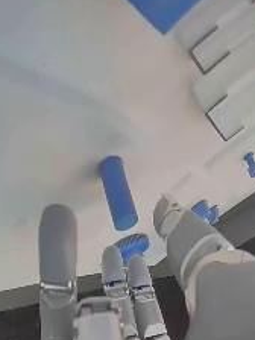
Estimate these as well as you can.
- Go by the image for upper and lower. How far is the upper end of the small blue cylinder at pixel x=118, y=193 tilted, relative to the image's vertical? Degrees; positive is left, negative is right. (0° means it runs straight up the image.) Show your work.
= Ends: upper x=109, y=156; lower x=127, y=229
Result: 14
